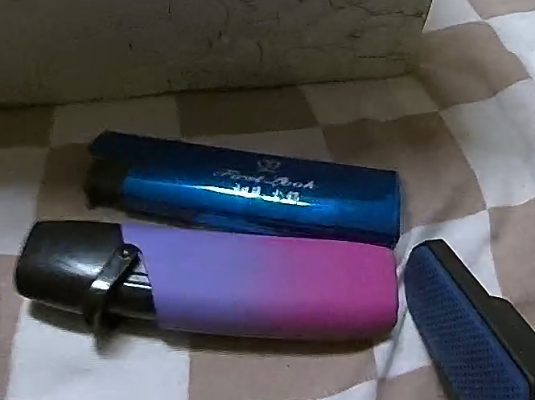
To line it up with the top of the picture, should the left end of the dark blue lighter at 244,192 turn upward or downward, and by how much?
Turn it downward by 8°.
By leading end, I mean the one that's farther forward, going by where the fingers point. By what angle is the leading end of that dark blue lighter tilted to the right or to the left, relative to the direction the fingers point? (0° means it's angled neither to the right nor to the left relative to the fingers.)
To the left by 75°.
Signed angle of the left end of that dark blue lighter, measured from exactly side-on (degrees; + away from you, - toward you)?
8
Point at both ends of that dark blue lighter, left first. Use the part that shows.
86,166 and 402,211
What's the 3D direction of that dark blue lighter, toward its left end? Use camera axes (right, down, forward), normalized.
[-0.99, -0.14, 0.07]
